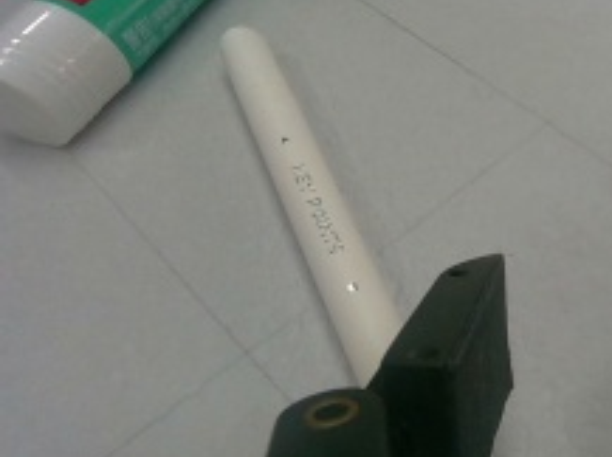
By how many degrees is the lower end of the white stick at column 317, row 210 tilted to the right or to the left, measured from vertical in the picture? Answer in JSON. {"direction": "right", "degrees": 24}
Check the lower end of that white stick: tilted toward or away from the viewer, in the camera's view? Toward
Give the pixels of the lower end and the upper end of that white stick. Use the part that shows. column 389, row 371 and column 235, row 26
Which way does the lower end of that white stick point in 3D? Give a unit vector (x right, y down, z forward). x=0.27, y=0.70, z=-0.67
